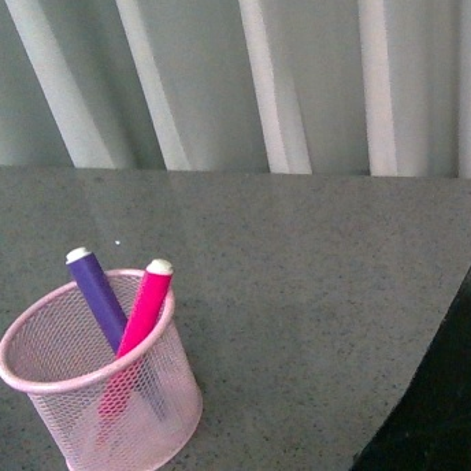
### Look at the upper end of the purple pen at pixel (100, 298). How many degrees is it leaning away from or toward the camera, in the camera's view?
Toward by 7 degrees

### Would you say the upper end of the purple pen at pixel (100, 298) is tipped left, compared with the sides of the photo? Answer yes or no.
Yes

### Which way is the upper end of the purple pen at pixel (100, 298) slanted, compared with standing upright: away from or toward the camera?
Away

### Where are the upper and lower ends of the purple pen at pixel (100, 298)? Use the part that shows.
(75, 249) and (124, 347)

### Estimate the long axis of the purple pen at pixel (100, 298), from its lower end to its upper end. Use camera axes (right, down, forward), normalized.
[-0.41, -0.90, -0.13]

